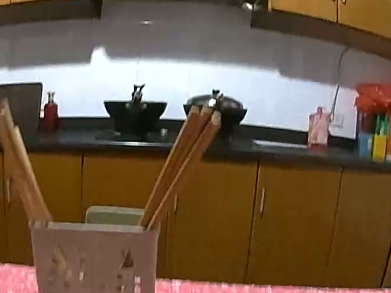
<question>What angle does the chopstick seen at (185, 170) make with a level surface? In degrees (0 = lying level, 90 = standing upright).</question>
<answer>61°.</answer>
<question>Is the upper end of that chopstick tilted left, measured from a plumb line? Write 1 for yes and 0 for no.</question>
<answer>0</answer>
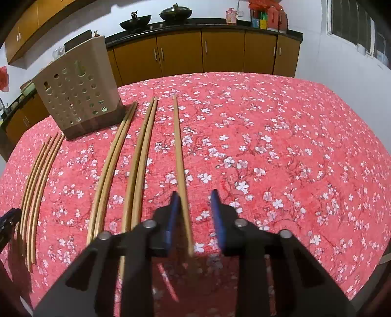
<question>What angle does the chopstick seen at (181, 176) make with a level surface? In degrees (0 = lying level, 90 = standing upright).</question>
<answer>0°.</answer>
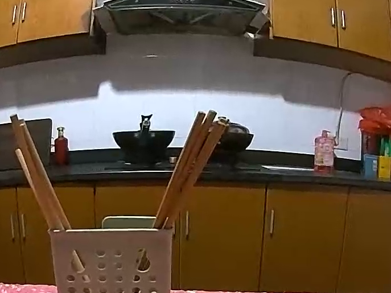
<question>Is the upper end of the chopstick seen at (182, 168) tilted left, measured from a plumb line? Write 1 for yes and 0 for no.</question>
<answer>0</answer>
